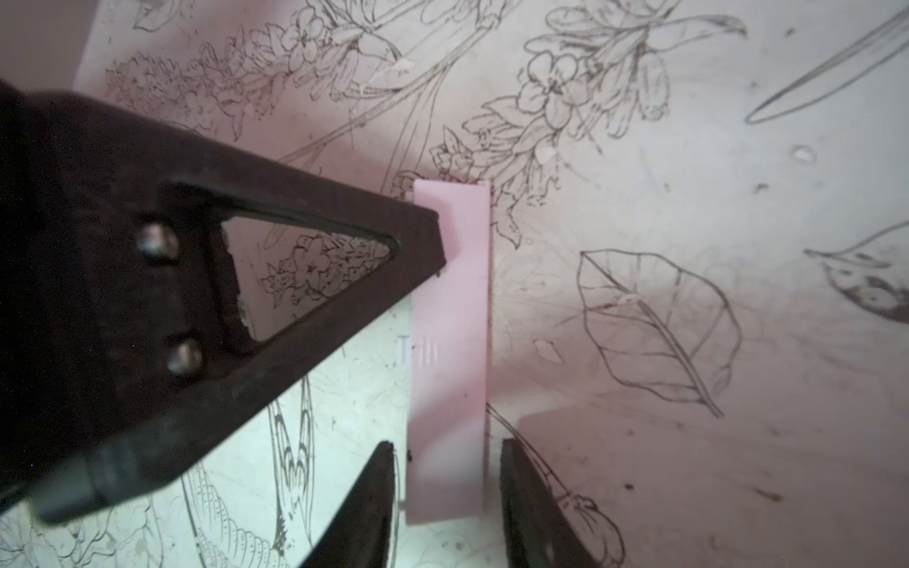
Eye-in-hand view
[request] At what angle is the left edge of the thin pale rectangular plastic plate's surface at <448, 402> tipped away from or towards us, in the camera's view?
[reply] 1° away from us.
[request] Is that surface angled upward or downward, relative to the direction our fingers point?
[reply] Upward.
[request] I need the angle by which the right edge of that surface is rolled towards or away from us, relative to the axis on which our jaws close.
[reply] 1° towards us.
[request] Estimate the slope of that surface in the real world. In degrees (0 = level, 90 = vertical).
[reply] 18°.
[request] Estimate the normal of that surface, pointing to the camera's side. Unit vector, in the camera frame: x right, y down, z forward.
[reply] x=0.00, y=0.01, z=-1.00
